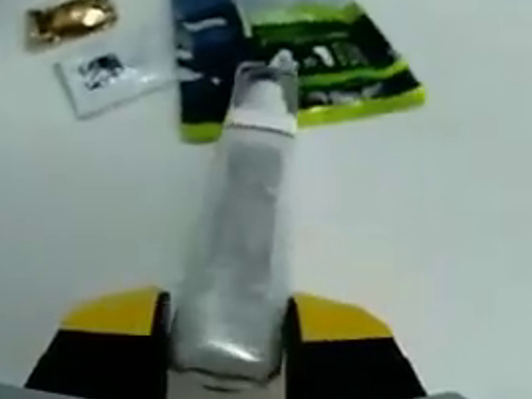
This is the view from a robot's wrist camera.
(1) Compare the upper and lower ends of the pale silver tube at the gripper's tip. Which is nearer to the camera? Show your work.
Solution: Ends: upper (272,49); lower (217,384)
Axis, lower to upper (right, down, forward): (0.10, -0.80, 0.60)
Result: lower
